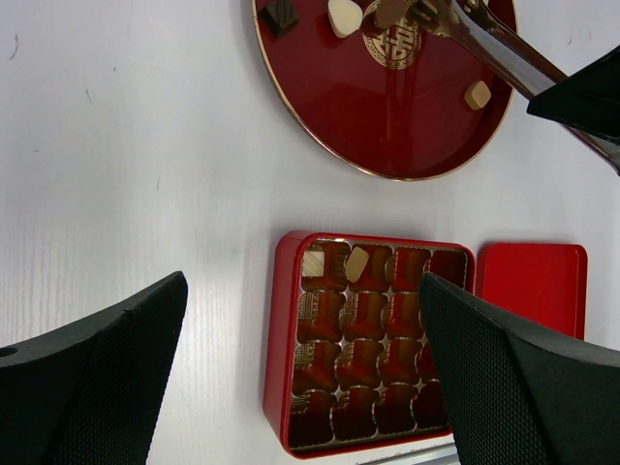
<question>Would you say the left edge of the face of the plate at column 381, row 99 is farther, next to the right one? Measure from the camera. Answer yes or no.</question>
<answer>No.</answer>
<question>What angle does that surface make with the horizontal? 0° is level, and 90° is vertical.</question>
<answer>1°.</answer>
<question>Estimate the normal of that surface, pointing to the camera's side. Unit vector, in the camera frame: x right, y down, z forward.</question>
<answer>x=0.38, y=0.02, z=-0.93</answer>
